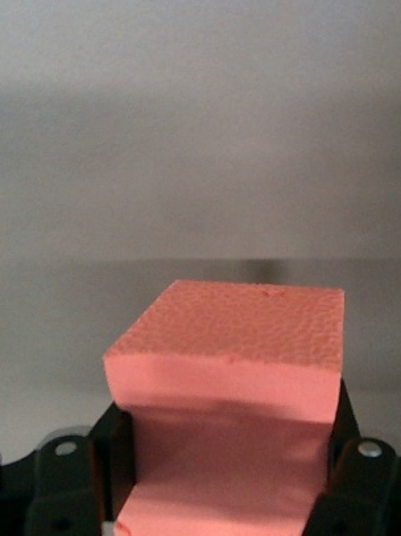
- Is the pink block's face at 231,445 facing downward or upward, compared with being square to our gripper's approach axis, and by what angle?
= 10° downward
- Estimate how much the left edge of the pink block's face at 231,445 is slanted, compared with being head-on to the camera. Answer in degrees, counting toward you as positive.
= -14
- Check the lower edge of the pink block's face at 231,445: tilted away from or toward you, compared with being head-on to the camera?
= away from me
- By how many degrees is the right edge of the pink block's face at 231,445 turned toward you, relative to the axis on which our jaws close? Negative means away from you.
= 8
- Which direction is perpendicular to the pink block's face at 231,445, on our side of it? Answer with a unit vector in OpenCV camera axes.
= x=-0.25, y=0.34, z=-0.91
